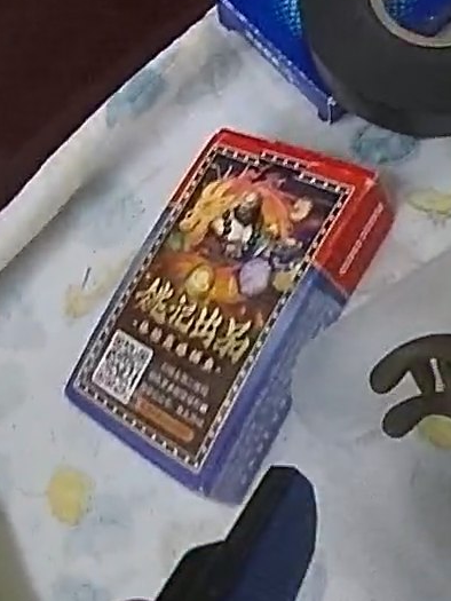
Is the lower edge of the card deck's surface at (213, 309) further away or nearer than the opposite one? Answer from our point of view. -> Nearer
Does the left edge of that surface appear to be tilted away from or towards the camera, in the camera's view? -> Away from the camera
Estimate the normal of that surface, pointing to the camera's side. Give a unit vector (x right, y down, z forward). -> x=-0.49, y=-0.40, z=-0.77
